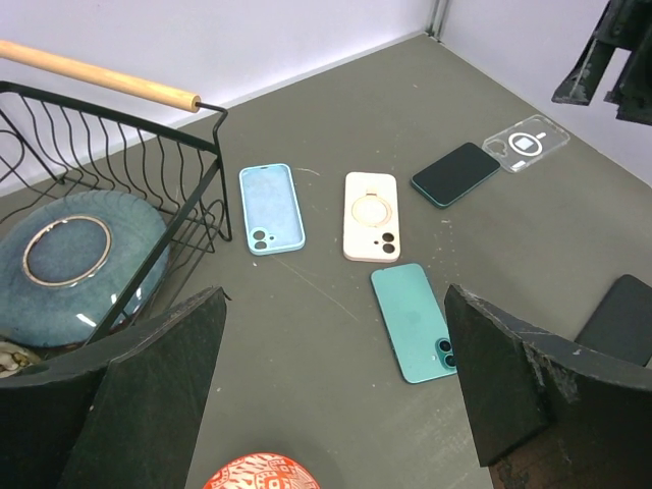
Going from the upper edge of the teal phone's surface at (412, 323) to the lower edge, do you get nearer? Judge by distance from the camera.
yep
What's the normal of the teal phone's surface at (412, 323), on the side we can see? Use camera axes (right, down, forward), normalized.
(0.03, -0.56, -0.83)
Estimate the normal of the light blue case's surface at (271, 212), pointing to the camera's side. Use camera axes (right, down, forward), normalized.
(0.03, -0.54, -0.84)
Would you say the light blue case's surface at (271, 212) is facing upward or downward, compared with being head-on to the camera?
up
